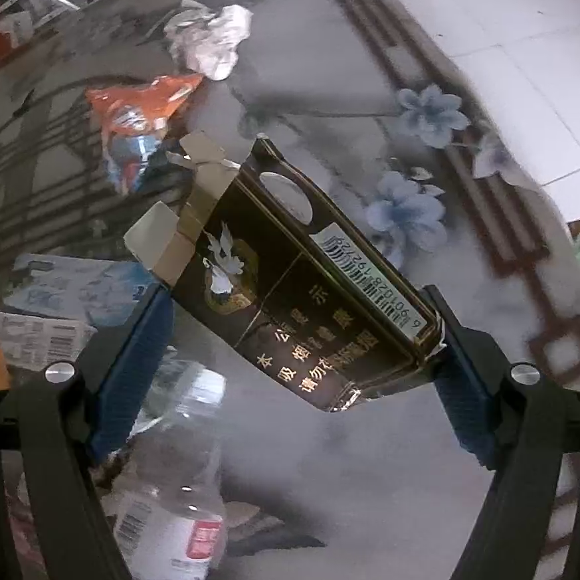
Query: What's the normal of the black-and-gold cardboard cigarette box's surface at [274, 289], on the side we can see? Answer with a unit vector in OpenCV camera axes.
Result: (-0.44, 0.50, -0.75)
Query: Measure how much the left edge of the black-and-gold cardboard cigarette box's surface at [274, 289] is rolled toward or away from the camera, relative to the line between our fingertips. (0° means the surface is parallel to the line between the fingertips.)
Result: 26 degrees away.
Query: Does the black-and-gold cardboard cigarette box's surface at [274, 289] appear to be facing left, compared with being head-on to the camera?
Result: Yep.
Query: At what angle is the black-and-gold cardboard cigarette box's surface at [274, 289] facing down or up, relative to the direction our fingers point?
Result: 5 degrees down.
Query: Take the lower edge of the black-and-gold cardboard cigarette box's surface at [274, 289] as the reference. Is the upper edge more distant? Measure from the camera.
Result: Nope.
